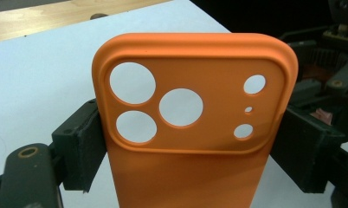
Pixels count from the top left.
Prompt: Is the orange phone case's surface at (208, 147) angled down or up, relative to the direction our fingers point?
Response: Down.

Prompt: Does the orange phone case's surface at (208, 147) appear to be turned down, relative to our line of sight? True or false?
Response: True.

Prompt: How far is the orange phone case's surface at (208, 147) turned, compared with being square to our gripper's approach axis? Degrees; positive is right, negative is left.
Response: -2

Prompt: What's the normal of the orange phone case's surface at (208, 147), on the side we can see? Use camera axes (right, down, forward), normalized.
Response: (0.01, 0.44, -0.90)

